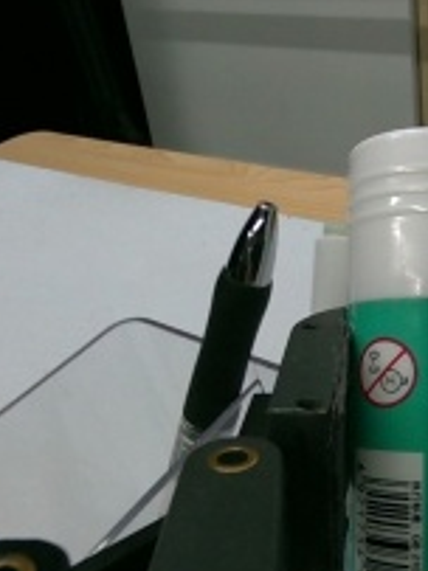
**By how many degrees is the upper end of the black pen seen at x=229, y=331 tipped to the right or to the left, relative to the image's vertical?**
18 deg to the right

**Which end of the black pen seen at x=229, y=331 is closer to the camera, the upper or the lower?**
the upper end

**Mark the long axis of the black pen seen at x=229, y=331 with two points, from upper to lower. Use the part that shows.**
x=271, y=203 and x=186, y=463

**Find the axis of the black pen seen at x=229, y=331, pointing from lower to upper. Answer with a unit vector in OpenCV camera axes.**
(0.27, -0.88, -0.39)

